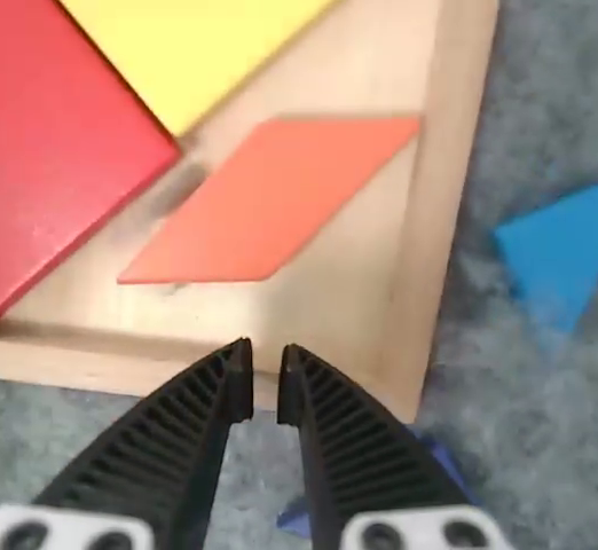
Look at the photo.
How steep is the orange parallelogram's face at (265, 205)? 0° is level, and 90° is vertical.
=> 1 degree
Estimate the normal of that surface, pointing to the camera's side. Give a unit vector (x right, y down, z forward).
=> [0.01, 0.26, -0.97]
